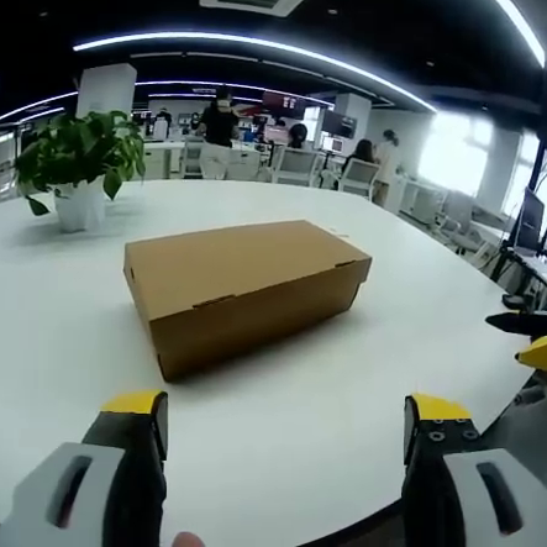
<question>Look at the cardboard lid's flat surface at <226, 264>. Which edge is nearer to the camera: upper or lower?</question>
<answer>Lower</answer>
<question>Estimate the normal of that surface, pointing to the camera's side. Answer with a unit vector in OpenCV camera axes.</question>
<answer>x=0.13, y=-0.86, z=-0.50</answer>
